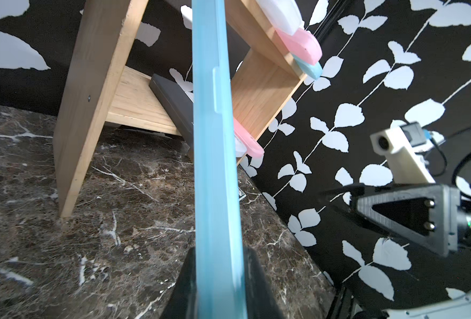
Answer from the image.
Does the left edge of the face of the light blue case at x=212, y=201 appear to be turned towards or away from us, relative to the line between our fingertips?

Away.

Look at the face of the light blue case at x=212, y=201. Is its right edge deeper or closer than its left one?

Closer.

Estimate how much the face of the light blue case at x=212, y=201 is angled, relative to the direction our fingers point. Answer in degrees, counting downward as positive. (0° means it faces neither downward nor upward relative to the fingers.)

-42

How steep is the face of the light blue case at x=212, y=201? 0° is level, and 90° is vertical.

63°.

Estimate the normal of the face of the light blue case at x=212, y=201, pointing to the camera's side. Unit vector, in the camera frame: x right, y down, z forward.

(-0.12, -0.23, -0.97)

